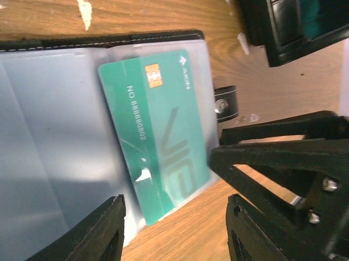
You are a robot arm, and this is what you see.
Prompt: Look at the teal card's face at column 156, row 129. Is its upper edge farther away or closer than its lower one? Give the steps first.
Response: Normal (right, down, forward): x=0.62, y=0.12, z=-0.78
Result: Closer

